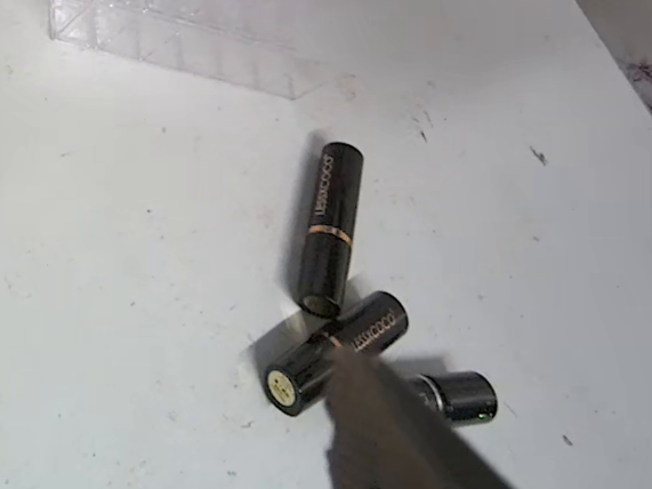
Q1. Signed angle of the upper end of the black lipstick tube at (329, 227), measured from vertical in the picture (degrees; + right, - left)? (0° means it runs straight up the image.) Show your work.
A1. Ends: upper (344, 143); lower (313, 314)
Result: 10

